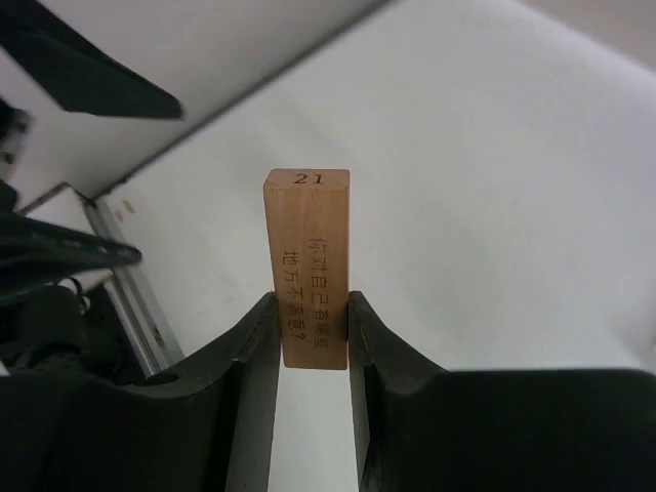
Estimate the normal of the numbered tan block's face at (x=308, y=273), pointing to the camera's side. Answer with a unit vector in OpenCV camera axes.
x=-0.02, y=0.52, z=-0.85
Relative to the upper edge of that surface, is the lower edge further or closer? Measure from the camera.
further
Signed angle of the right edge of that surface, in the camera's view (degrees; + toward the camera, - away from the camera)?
5
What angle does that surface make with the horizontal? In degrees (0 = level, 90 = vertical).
57°
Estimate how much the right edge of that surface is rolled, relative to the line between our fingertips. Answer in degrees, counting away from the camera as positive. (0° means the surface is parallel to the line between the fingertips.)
-1
